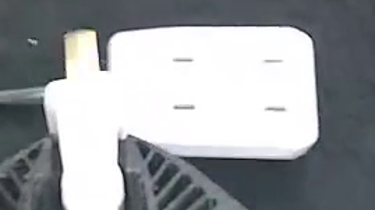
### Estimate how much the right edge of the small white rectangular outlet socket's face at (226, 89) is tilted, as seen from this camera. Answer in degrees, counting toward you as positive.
-6

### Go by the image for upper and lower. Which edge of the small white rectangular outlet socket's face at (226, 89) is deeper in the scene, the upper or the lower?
upper

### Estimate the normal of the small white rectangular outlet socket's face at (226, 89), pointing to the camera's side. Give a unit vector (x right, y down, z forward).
x=0.04, y=-0.21, z=-0.98

